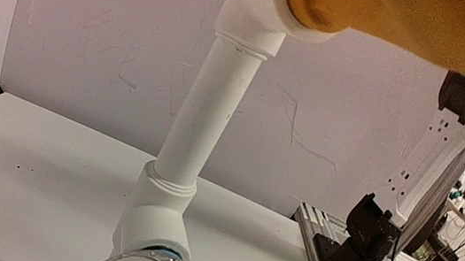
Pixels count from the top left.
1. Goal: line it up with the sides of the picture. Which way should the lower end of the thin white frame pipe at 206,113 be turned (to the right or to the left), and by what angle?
turn it right by 28°
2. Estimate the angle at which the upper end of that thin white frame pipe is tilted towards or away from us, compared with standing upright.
0°
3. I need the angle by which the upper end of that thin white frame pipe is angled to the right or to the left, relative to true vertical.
right by 3°
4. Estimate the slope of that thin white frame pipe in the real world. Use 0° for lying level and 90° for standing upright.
87°
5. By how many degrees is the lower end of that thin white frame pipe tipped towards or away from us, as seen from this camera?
away by 16°
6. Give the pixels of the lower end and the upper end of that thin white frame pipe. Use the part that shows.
170,182 and 242,44
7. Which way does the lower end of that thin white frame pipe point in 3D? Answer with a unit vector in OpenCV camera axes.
[-0.48, 0.83, 0.27]
